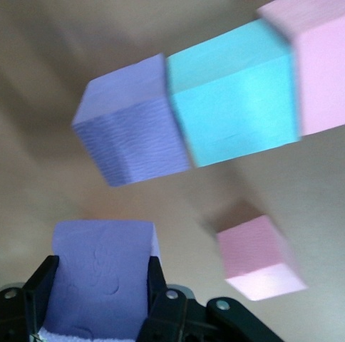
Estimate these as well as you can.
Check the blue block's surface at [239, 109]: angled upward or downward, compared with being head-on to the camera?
Downward
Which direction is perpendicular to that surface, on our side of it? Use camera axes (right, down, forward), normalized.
x=0.04, y=0.67, z=-0.74
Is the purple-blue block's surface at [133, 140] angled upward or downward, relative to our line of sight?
Downward
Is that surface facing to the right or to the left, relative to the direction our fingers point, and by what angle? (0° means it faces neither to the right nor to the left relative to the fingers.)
To the left by 8°
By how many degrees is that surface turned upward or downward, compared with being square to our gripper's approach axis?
Downward by 37°
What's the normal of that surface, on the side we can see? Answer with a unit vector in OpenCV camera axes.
x=0.04, y=0.66, z=-0.75
